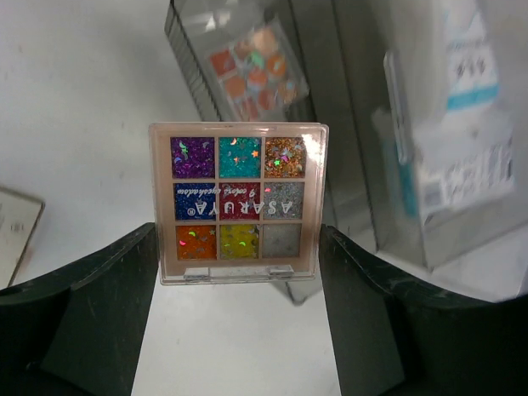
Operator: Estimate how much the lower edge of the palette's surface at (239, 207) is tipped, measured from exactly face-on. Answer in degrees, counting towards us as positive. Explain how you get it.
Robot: Normal (right, down, forward): x=0.13, y=0.25, z=-0.96
Result: -16
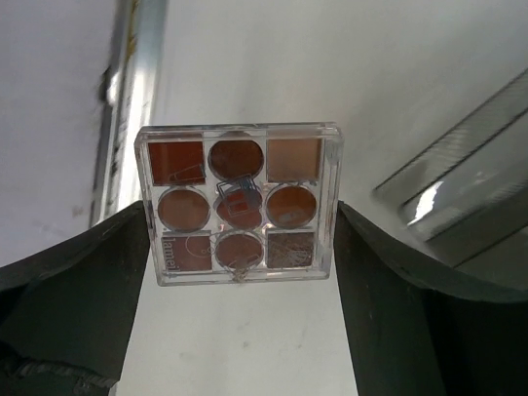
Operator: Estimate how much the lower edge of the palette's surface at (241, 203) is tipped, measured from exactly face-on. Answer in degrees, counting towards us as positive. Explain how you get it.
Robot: Normal (right, down, forward): x=0.08, y=0.45, z=-0.89
Result: -28
